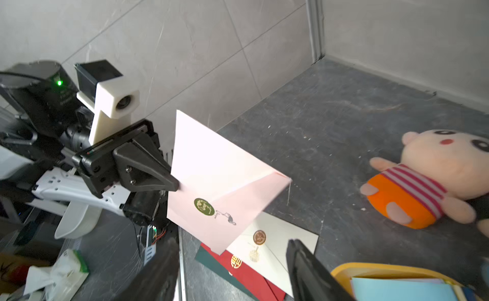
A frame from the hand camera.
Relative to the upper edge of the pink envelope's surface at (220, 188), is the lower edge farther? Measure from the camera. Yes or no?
yes
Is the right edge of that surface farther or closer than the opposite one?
closer
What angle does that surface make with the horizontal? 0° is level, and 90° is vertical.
68°
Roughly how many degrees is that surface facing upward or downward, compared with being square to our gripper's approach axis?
down by 7°
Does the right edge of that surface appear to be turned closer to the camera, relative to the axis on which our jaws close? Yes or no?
yes
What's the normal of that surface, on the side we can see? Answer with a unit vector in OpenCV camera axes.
(-0.34, 0.51, -0.79)
